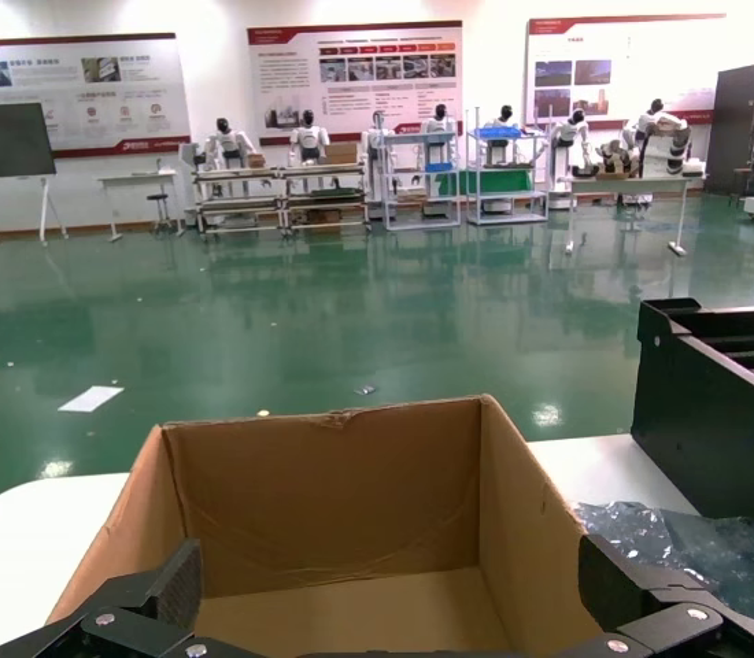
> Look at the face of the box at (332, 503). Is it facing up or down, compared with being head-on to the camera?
Down.
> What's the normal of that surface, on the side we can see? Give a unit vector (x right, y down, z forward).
[0.11, 0.33, -0.94]
